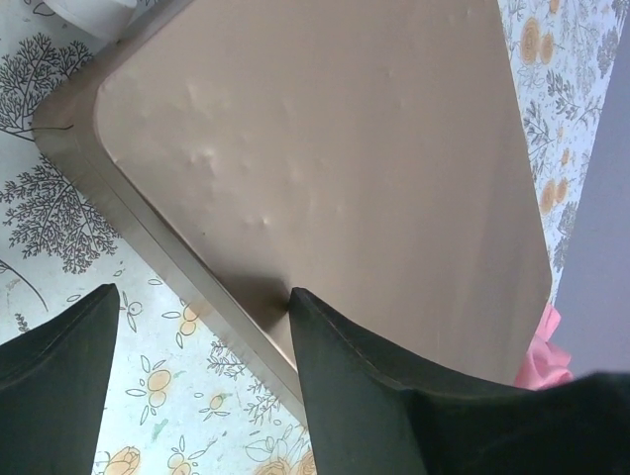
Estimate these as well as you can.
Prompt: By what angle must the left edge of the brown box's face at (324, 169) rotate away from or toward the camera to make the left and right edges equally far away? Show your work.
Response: Normal (right, down, forward): x=0.76, y=0.11, z=-0.64
Result: Turn it away from the camera by 51°

